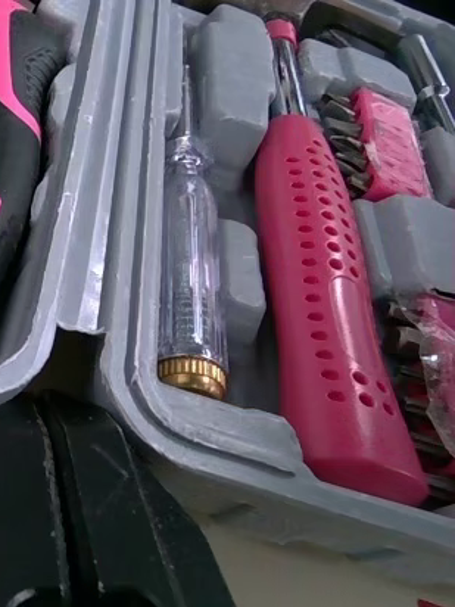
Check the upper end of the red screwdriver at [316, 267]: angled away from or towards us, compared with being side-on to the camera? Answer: Away
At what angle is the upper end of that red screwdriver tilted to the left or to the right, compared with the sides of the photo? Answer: 10 degrees left
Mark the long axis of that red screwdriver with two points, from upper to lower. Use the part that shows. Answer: [270, 21] and [360, 506]
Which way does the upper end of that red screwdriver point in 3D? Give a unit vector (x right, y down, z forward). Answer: [-0.05, -0.75, 0.66]
